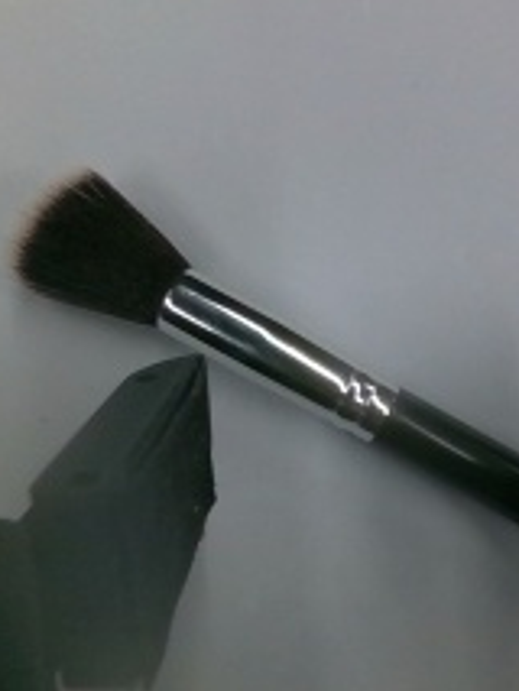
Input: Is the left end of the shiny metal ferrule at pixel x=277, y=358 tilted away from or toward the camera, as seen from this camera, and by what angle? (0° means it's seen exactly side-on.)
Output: Away by 7°
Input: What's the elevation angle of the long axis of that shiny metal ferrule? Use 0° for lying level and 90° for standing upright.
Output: 1°
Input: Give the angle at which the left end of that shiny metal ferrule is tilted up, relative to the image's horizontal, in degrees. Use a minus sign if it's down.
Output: 28
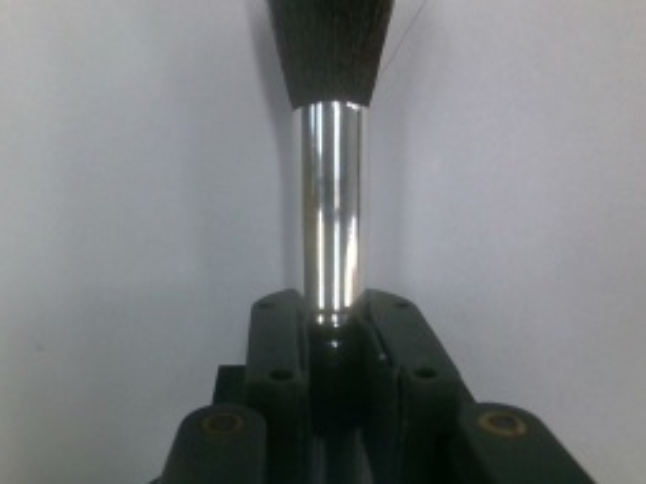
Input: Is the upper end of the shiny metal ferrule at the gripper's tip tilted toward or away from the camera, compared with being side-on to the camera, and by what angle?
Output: 0°
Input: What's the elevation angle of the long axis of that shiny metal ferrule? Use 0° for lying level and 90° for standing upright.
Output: 10°
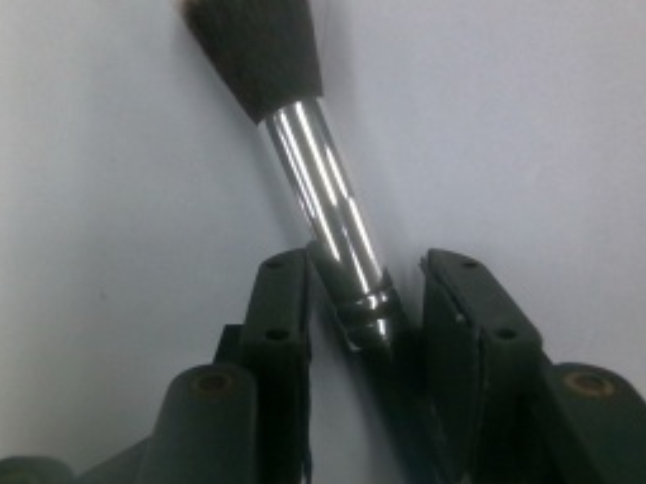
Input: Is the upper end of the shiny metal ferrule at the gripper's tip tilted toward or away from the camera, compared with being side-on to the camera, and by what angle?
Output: Away by 3°
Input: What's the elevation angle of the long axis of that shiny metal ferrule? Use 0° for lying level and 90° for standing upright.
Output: 1°
